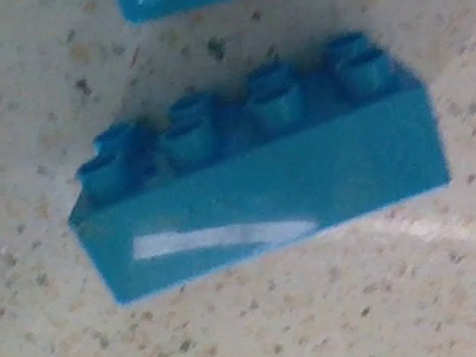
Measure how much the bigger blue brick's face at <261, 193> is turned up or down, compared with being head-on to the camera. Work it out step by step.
Normal (right, down, forward): (0.02, 0.37, -0.93)
Result: 23° down
